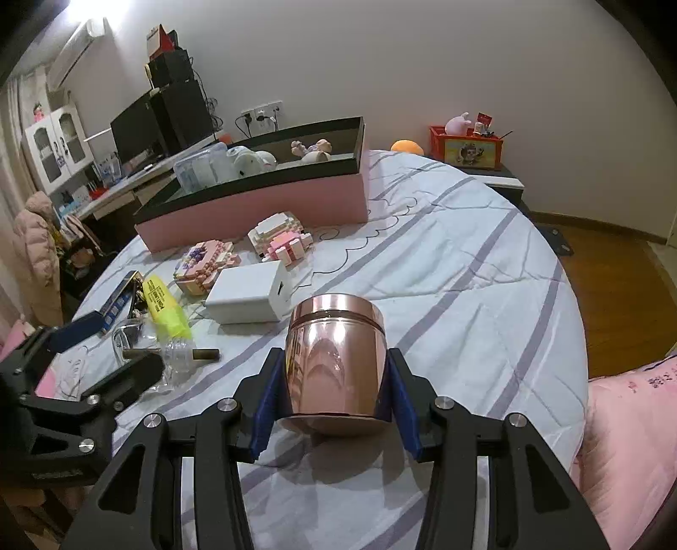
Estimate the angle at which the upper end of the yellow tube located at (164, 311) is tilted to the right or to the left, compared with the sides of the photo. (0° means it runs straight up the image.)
Left by 27 deg.

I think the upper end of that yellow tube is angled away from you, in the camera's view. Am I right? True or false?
True.

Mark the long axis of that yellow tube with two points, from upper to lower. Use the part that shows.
(148, 277) and (182, 344)

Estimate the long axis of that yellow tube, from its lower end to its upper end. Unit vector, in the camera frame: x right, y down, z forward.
(-0.74, -0.38, 0.56)

